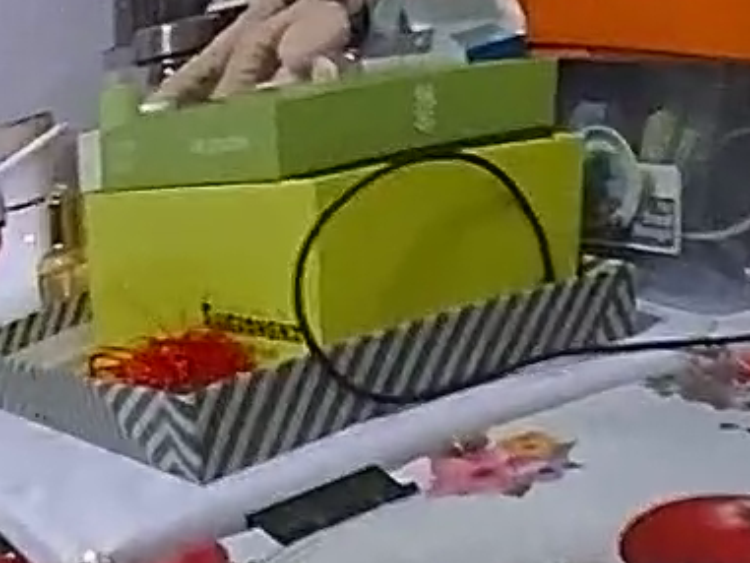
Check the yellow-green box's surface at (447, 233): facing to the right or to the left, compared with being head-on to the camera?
To the right.
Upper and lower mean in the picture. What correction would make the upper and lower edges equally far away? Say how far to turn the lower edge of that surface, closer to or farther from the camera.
Turn it 2 degrees farther from the camera.
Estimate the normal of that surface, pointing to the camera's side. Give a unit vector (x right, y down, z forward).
(0.60, -0.02, -0.80)
